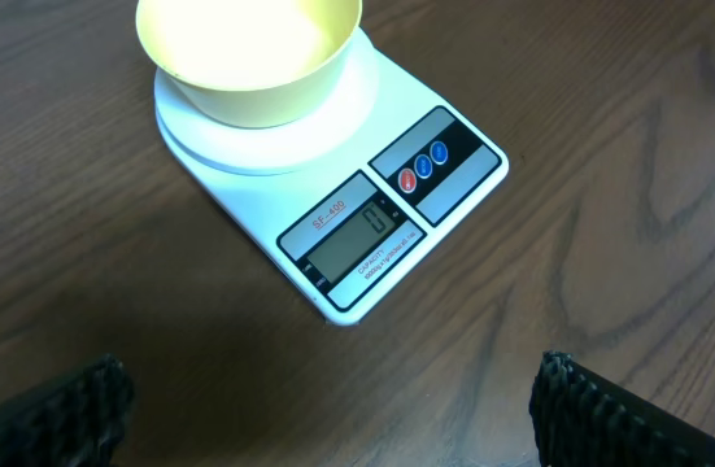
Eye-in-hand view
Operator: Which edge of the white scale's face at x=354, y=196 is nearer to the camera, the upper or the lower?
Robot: lower
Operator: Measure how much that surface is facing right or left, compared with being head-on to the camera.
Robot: right by 8 deg
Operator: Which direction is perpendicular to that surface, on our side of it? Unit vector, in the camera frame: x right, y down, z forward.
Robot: [0.13, -0.35, -0.93]
